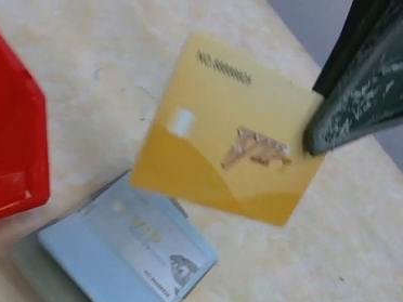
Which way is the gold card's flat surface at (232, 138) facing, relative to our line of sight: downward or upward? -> downward
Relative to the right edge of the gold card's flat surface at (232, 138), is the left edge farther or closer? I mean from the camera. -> closer
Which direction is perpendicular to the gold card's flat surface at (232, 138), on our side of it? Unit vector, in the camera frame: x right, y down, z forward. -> x=0.53, y=0.33, z=-0.78
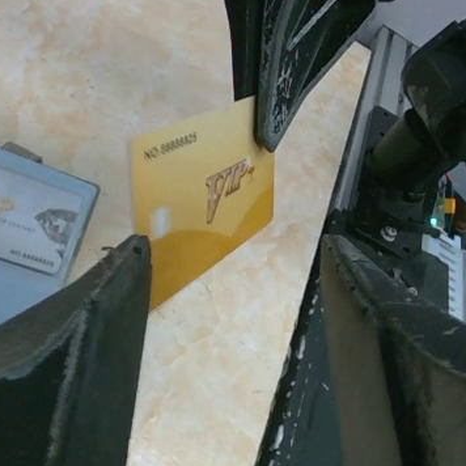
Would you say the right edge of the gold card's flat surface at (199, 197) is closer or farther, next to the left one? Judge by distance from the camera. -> farther
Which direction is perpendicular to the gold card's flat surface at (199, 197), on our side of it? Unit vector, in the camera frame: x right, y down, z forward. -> x=0.86, y=0.20, z=-0.47
